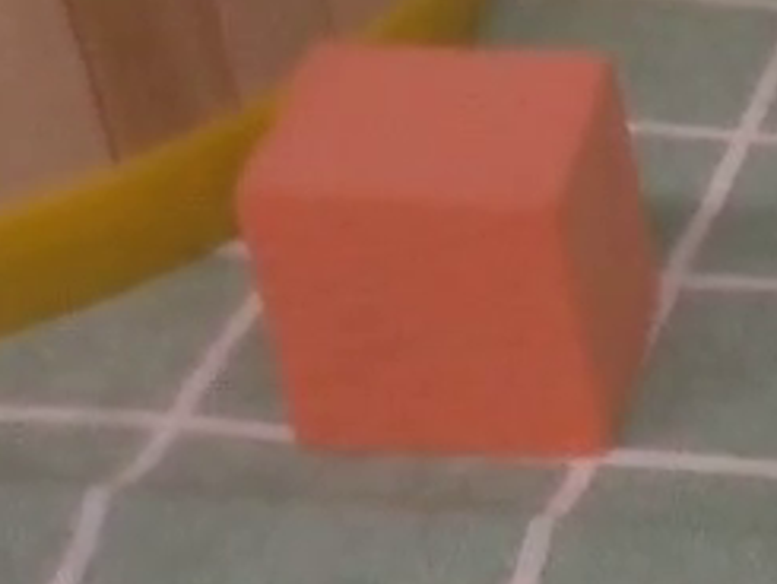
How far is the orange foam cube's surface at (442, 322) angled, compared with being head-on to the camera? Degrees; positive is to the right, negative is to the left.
-14
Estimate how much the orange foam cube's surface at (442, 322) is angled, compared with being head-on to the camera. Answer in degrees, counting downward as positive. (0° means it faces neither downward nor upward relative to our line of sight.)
34
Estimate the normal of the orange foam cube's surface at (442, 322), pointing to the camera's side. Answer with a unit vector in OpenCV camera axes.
[-0.21, 0.54, -0.82]
